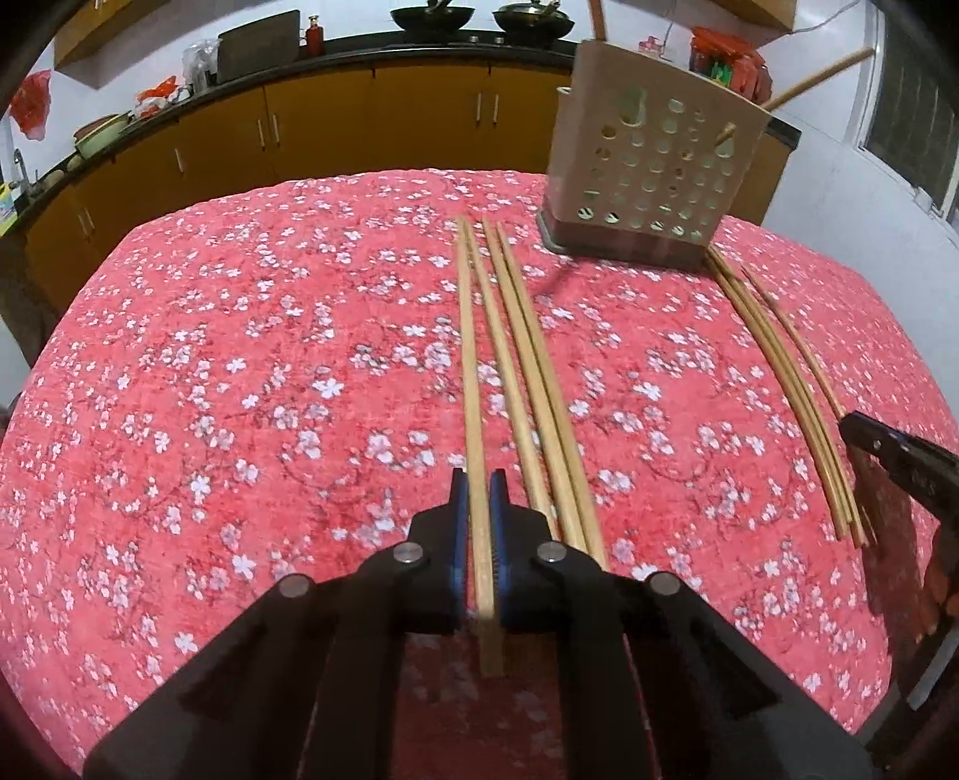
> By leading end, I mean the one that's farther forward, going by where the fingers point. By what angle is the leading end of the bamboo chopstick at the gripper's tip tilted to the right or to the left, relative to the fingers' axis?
Left by 4°.
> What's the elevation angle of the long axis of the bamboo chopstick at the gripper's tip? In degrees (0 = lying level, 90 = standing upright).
5°.
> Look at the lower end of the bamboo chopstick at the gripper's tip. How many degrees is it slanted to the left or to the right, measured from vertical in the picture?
Right by 4°.
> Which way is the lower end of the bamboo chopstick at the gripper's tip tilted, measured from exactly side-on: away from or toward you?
Toward.
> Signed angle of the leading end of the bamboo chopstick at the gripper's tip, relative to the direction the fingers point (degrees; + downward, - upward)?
-34
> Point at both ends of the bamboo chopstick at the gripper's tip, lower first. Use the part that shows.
column 491, row 676 and column 460, row 220
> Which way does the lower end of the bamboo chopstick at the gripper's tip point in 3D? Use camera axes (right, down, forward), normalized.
(0.06, 0.75, -0.65)
